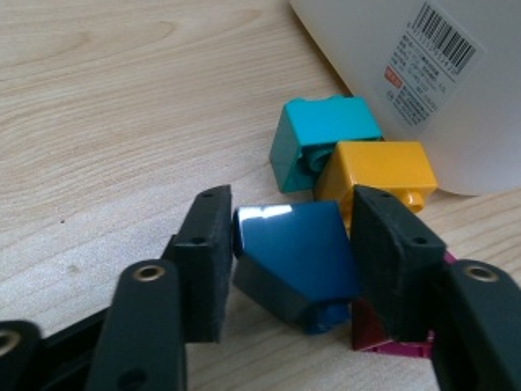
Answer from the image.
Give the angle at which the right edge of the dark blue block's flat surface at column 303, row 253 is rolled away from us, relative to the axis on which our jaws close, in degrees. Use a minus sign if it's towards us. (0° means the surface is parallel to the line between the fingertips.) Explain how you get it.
Normal (right, down, forward): (0.15, -0.52, -0.84)
Line between the fingertips: (1.00, 0.00, 0.01)
Result: 8
